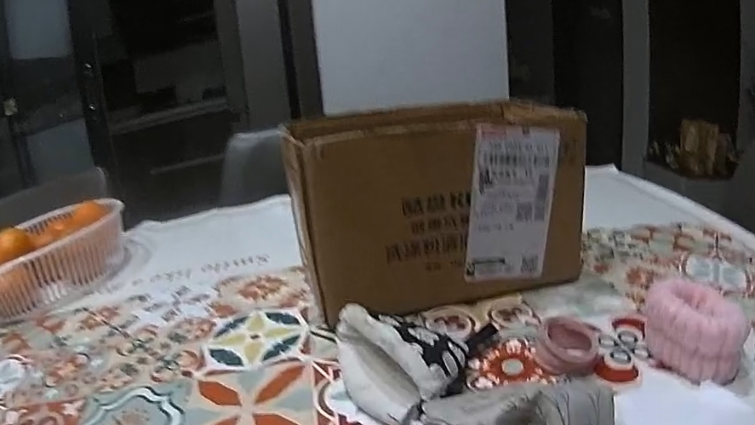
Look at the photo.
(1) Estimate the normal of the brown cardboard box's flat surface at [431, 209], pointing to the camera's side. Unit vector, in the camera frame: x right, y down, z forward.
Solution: [0.25, 0.27, -0.93]
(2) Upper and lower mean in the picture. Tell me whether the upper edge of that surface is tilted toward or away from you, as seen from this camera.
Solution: Toward me
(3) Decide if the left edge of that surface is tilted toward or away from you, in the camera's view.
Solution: Toward me
